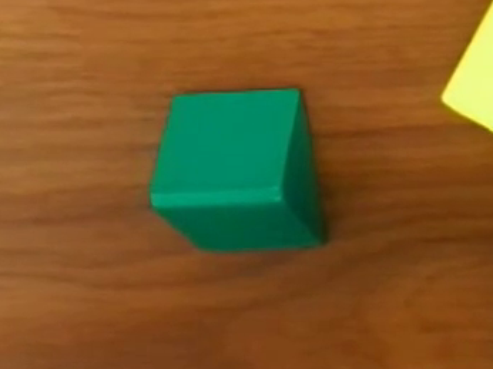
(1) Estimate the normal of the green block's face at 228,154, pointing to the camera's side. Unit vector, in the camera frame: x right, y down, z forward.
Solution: x=-0.41, y=-0.49, z=-0.77
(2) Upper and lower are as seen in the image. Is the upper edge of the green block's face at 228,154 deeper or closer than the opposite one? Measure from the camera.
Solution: Deeper.
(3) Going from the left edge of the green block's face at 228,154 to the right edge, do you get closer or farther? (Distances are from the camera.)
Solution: Closer.
